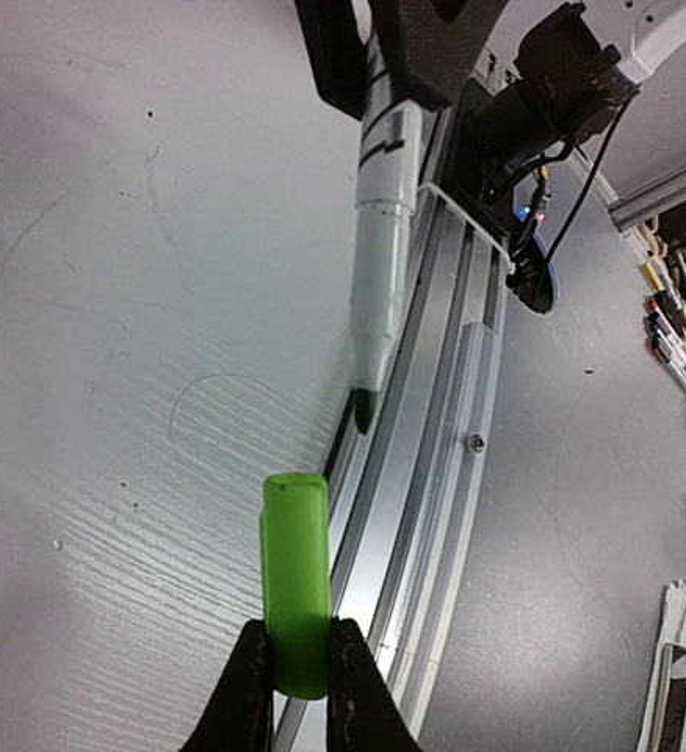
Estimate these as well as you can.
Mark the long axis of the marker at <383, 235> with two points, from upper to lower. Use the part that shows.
<392, 37> and <367, 433>

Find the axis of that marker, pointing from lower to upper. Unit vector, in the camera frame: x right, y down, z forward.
[0.08, -1.00, -0.05]

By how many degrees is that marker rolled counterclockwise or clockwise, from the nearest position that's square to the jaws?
clockwise by 5 degrees

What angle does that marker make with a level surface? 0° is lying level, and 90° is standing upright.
22 degrees

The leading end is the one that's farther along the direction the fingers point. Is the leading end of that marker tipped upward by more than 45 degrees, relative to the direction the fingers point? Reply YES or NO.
YES

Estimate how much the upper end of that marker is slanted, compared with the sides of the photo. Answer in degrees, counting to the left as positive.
-4

